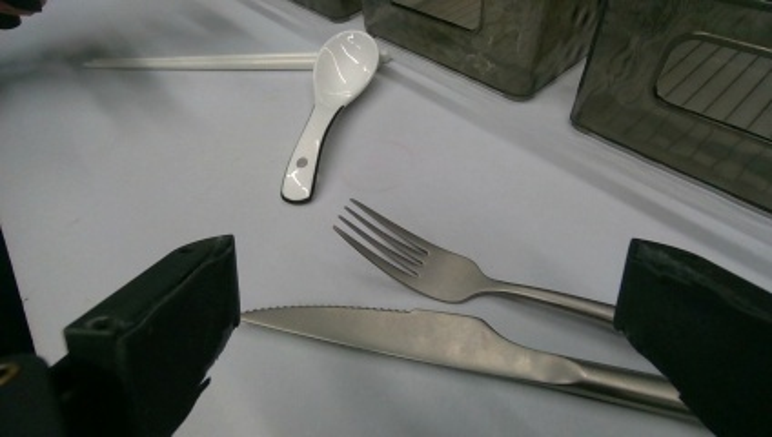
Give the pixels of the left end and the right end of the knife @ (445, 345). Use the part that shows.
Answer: (246, 304) and (692, 396)
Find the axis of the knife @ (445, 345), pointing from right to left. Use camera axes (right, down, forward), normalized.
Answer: x=-0.96, y=-0.12, z=0.26
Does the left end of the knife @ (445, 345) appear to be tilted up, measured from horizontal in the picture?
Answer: yep
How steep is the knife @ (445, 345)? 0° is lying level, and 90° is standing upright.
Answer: 0 degrees
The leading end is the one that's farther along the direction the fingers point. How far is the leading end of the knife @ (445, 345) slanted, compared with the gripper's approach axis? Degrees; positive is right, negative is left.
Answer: -73
